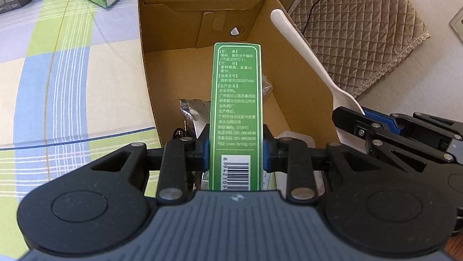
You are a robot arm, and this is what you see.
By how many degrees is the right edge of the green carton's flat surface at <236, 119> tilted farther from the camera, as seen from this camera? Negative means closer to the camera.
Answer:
2
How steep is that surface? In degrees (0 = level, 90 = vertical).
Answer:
19°.
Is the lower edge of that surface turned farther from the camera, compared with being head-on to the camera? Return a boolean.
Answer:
False
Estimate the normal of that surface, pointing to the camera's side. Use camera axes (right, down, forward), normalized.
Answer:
[0.01, -0.14, -0.99]
